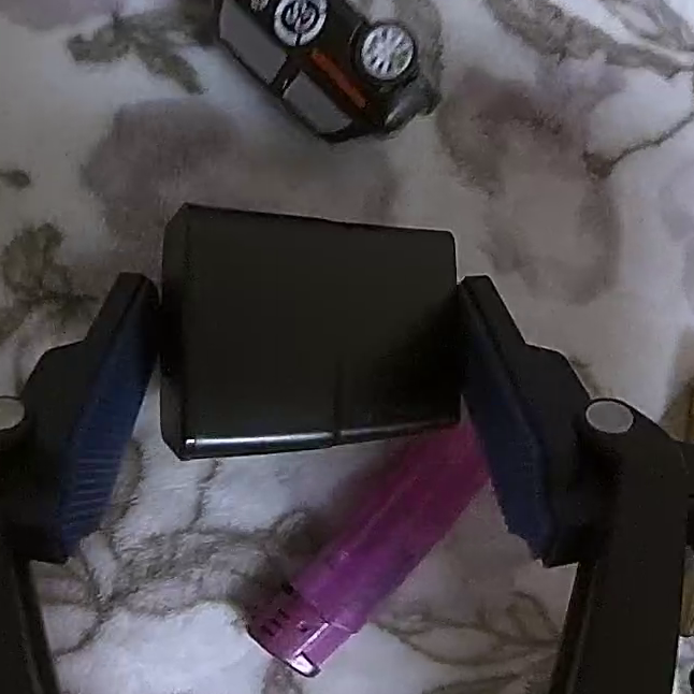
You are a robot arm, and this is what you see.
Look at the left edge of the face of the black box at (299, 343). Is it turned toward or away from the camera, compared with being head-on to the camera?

toward

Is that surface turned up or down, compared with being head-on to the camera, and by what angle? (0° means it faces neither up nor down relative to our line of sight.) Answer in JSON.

{"direction": "up", "degrees": 4}

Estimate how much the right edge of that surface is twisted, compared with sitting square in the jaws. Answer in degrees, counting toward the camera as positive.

-16

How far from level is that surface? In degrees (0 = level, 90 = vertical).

5 degrees

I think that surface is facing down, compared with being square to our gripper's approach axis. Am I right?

no

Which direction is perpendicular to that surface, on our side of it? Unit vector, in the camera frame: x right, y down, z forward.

(0.36, -0.07, -0.93)

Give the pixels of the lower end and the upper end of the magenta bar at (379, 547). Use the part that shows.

(276, 658) and (473, 426)

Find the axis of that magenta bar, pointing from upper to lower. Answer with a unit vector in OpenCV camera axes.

(-0.62, 0.74, -0.26)

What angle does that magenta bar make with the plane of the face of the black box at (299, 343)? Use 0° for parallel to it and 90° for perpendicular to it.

2 degrees

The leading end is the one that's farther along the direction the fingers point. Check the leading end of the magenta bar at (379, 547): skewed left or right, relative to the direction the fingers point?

right

